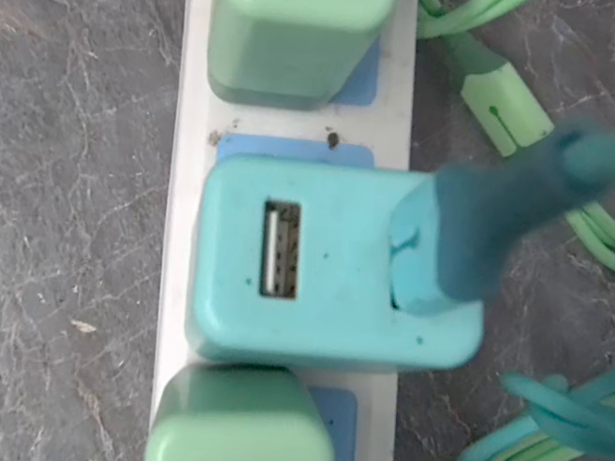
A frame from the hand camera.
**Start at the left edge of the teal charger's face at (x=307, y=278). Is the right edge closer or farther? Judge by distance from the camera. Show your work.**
Normal (right, down, forward): x=0.15, y=-0.15, z=-0.98
Result: farther

